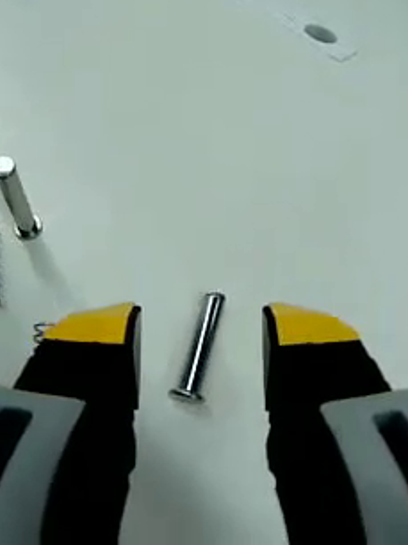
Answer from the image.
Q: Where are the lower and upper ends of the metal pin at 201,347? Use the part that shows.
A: 185,401 and 216,292
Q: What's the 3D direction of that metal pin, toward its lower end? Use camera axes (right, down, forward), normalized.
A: (-0.24, 0.84, -0.49)
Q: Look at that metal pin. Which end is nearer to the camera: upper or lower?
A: Lower
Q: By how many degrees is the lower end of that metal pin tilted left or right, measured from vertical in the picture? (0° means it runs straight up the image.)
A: 16° left
